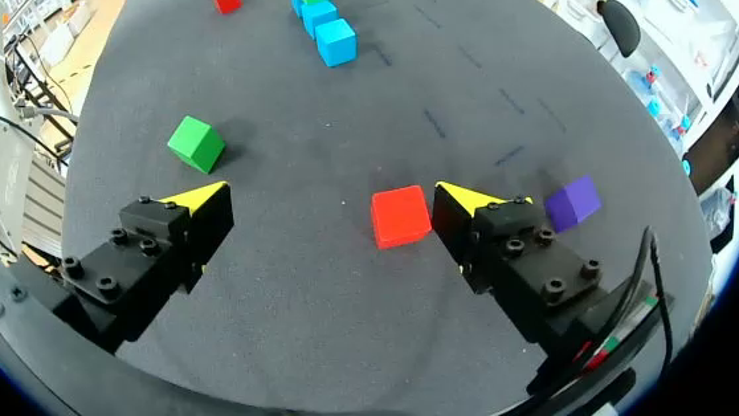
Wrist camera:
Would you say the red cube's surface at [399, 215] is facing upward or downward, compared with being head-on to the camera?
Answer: Up
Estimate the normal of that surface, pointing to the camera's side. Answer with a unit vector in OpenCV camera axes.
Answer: (0.03, -0.28, -0.96)
